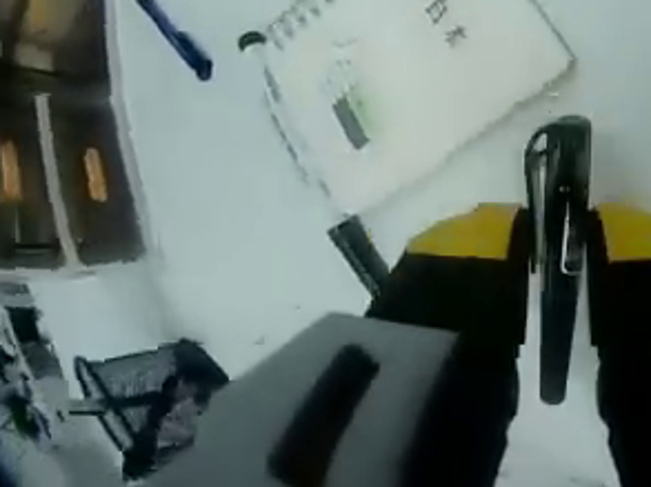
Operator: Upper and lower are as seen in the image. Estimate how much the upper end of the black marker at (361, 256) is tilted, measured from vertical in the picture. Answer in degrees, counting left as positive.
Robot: 32
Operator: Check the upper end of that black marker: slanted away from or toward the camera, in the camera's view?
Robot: toward
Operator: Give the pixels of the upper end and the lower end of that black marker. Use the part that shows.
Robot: (340, 222) and (383, 289)
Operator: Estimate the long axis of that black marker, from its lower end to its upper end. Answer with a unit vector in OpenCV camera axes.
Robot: x=-0.48, y=-0.87, z=-0.09
